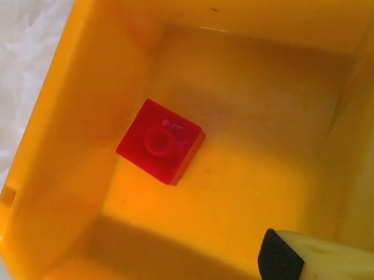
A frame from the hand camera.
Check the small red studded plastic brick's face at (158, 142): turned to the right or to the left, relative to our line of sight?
to the left
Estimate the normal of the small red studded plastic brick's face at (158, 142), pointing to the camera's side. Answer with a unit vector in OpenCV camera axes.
x=-0.13, y=-0.06, z=-0.99
